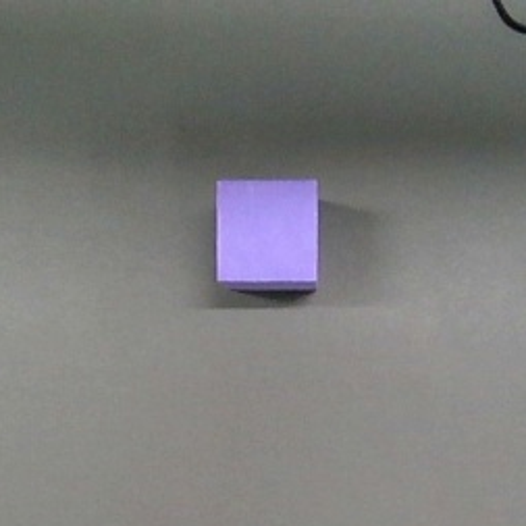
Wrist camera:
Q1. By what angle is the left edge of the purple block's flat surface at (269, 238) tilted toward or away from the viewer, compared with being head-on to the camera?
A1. away from the viewer by 4°

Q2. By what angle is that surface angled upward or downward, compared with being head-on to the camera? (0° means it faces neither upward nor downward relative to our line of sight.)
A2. upward by 9°

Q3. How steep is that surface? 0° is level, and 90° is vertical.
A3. 0°

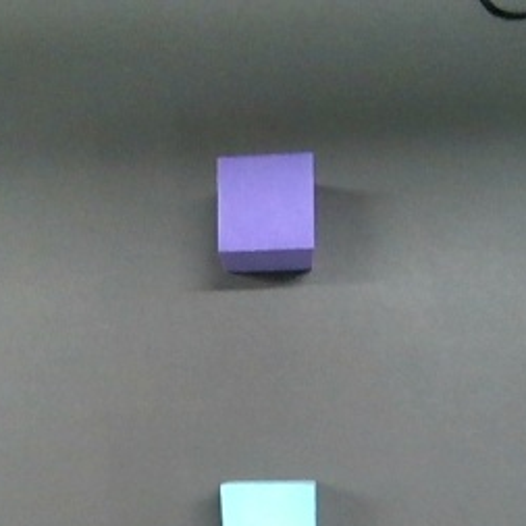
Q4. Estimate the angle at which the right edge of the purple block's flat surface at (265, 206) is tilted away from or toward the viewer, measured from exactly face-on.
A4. toward the viewer by 3°

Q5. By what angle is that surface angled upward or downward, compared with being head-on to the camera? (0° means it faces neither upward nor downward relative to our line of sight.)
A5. upward by 18°

